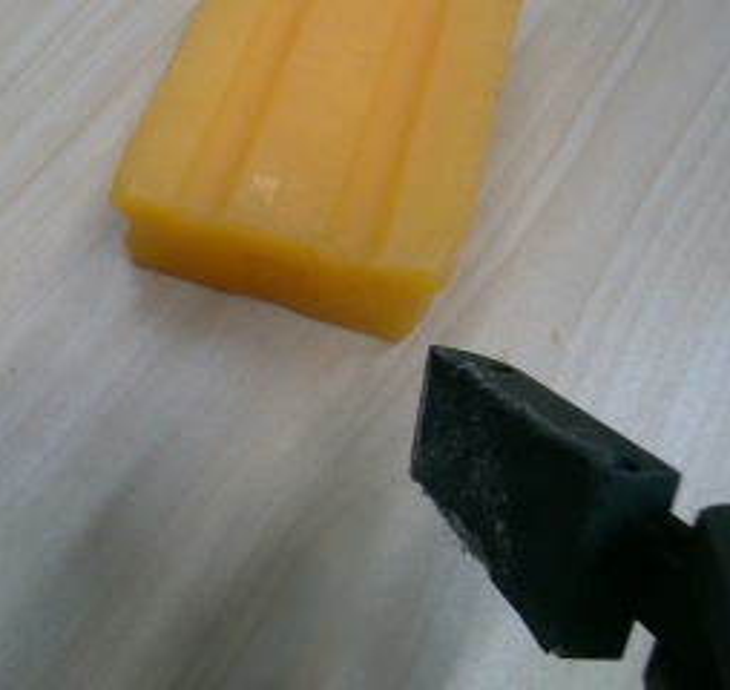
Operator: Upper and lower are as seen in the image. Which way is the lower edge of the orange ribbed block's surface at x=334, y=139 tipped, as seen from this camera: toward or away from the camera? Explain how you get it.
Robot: Normal (right, down, forward): [0.22, -0.35, -0.91]
Result: toward the camera
